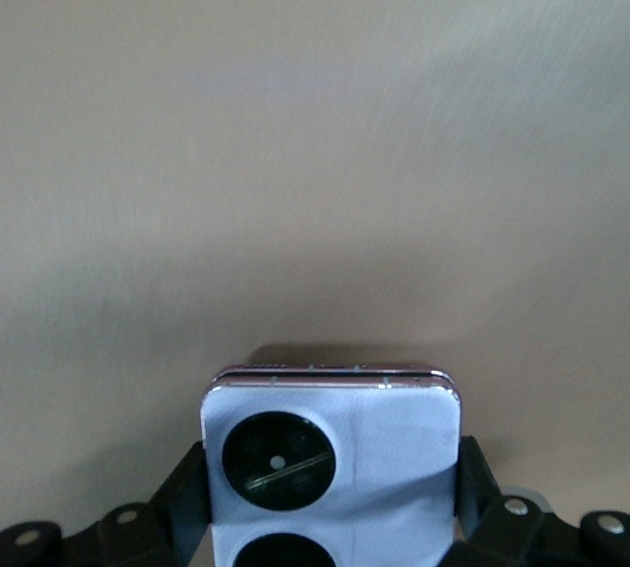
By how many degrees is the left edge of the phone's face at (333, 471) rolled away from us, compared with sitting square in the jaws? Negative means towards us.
-1
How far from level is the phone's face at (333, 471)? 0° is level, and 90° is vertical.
2°
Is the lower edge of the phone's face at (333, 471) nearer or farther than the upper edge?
farther
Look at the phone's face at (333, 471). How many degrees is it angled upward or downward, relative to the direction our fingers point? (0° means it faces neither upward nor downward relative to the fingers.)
down by 4°
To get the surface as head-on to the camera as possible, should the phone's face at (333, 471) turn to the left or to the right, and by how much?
turn it right by 2°
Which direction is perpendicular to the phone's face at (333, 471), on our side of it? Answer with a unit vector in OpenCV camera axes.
[-0.07, 0.18, -0.98]
